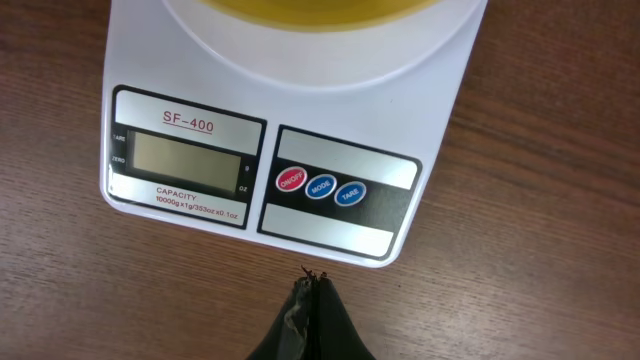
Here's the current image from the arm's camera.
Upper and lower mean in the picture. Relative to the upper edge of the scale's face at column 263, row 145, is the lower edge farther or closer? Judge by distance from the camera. Farther
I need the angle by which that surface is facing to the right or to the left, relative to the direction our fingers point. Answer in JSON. {"direction": "none", "degrees": 0}
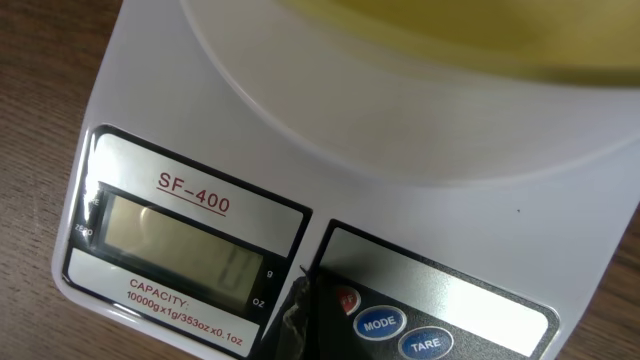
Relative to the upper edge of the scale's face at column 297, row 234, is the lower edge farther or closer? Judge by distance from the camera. Farther
